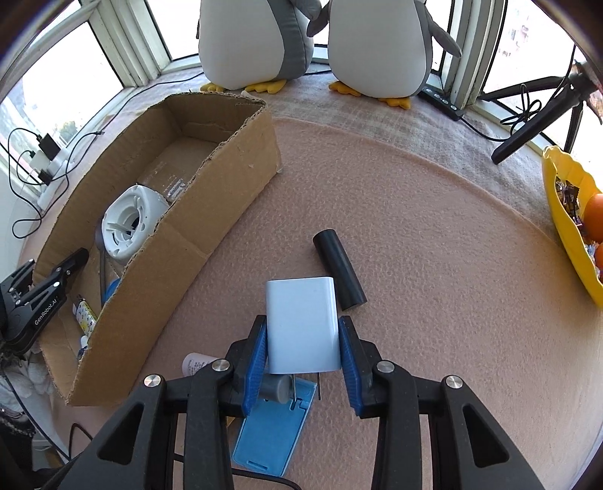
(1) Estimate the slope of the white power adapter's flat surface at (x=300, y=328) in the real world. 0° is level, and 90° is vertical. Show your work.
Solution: Normal (right, down, forward): [-0.04, -0.38, -0.92]
Up: [-0.10, -0.42, -0.90]
Result: 4 degrees
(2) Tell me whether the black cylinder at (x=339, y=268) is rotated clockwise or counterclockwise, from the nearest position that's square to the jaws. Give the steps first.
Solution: Ends: upper (x=322, y=231); lower (x=356, y=306)
Axis, lower to upper (right, down, forward): [-0.35, -0.83, 0.44]
Fingers: [0.00, -0.19, 0.98]
Result: Counterclockwise
